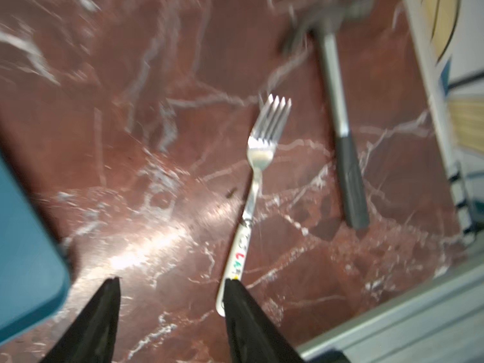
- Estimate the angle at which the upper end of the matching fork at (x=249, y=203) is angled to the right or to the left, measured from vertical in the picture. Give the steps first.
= Ends: upper (x=275, y=95); lower (x=223, y=316)
Result: To the right by 13°
